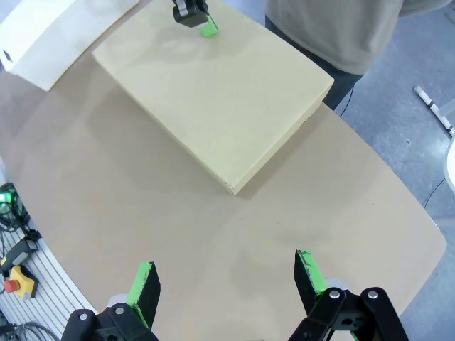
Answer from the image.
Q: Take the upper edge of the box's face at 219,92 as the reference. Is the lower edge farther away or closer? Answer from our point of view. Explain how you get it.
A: Normal (right, down, forward): (-0.07, -0.17, -0.98)
Result: closer
